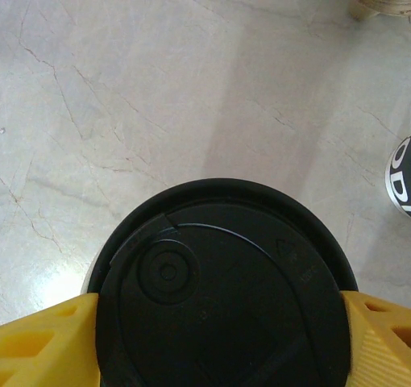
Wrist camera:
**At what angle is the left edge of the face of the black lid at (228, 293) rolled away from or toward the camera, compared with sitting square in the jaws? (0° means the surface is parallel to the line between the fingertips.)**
Away by 5°.

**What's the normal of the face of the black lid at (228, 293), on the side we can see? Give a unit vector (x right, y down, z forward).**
[-0.13, -0.17, -0.98]

